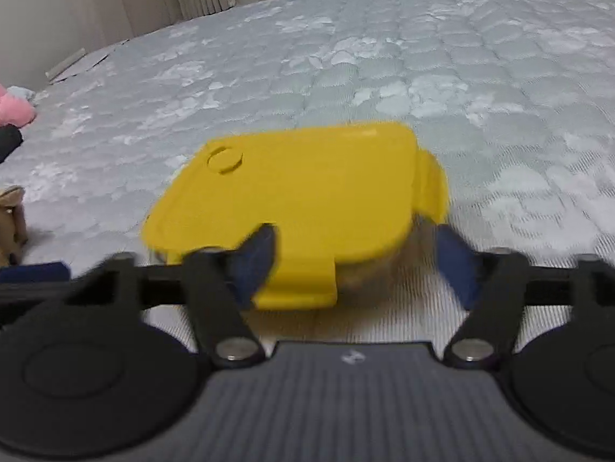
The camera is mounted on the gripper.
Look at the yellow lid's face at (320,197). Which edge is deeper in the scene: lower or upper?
Upper.
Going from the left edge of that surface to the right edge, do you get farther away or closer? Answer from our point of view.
Closer.
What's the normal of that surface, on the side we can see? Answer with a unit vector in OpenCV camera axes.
(-0.27, -0.70, -0.66)
